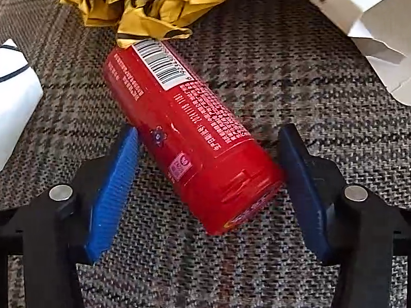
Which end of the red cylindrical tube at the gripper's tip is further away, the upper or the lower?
Upper
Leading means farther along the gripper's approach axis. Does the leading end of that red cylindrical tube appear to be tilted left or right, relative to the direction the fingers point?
Left
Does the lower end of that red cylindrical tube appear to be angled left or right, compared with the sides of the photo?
Right
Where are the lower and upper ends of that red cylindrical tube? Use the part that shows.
(258, 211) and (123, 42)
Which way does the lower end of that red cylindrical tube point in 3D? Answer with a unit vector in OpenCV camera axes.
(0.59, 0.73, -0.34)
